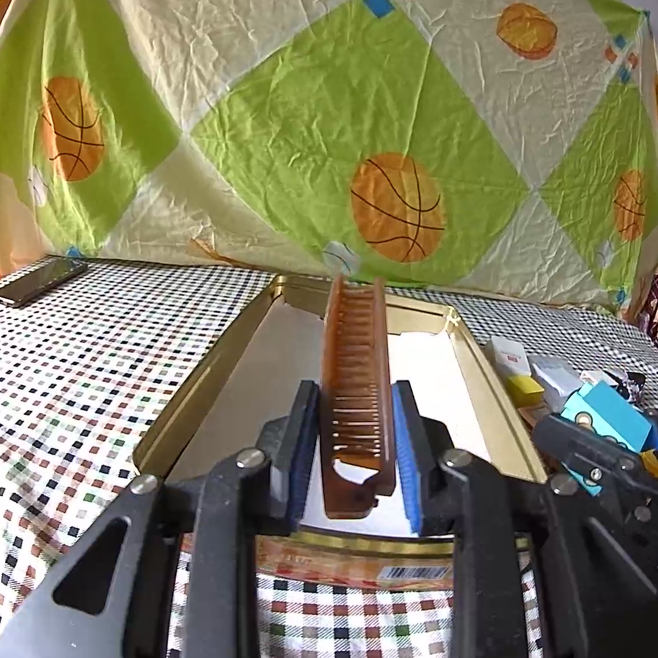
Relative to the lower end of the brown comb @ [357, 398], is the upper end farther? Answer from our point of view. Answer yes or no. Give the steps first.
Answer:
Ends: upper [352, 276]; lower [361, 518]
Axis, lower to upper (right, down, forward): (0.02, -0.82, 0.57)
Result: Yes
